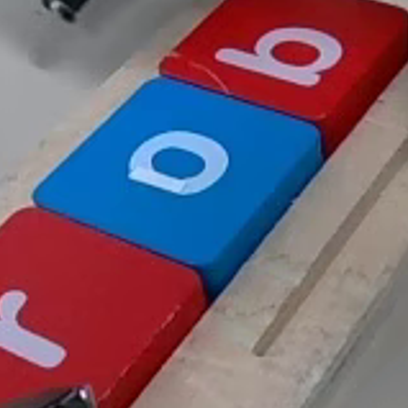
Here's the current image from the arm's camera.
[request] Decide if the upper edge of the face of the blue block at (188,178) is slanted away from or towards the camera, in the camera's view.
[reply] Away.
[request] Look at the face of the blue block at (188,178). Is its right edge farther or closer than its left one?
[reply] Closer.
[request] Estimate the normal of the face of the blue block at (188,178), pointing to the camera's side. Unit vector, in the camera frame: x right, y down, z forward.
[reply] x=-0.13, y=-0.74, z=-0.66
